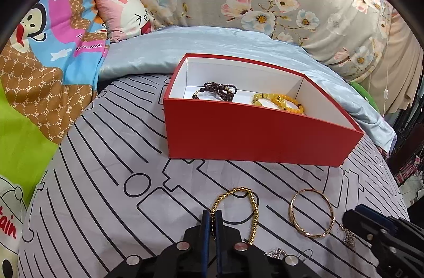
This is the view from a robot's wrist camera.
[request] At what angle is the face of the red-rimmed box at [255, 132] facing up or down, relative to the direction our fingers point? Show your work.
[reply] Normal (right, down, forward): x=0.03, y=0.69, z=-0.73
Fingers: x=-0.01, y=-0.07, z=1.00
Result: 40 degrees down.
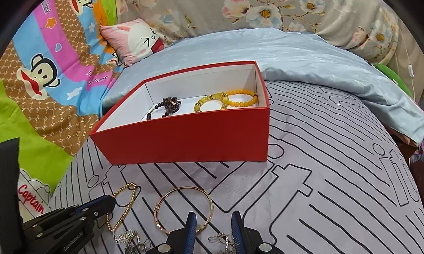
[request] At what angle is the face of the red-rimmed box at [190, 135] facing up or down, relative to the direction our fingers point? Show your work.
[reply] Normal (right, down, forward): x=-0.14, y=0.62, z=-0.77
Fingers: x=0.00, y=0.04, z=1.00
Result: 41 degrees down.
